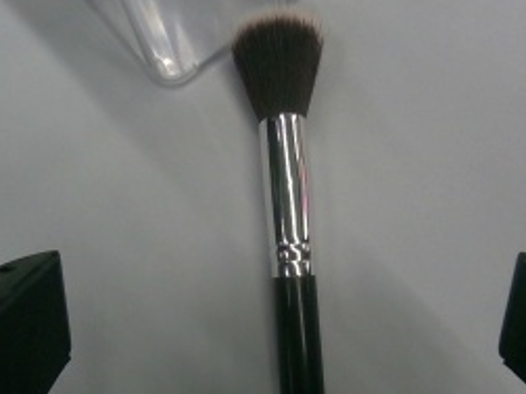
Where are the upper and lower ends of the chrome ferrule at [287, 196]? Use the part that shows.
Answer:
[279, 114] and [295, 276]
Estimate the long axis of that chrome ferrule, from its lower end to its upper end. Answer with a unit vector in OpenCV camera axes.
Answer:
x=-0.09, y=-0.97, z=0.21
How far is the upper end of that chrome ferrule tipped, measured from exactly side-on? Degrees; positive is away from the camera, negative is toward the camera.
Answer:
13
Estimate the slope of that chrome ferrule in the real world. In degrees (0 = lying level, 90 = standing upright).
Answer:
3 degrees
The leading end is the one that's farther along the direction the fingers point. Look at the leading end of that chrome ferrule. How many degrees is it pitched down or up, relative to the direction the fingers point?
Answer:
66 degrees up
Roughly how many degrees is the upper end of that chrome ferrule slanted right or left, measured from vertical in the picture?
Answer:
6 degrees left
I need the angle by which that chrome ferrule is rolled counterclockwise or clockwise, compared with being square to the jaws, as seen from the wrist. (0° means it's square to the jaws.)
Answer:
6 degrees counterclockwise
